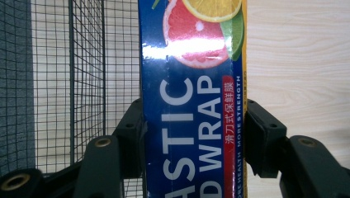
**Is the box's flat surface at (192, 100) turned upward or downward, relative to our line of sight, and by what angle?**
down by 2 deg

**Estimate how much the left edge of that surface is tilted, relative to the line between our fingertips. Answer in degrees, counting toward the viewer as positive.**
-1

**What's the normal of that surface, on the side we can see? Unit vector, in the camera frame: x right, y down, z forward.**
[-0.02, 0.03, -1.00]

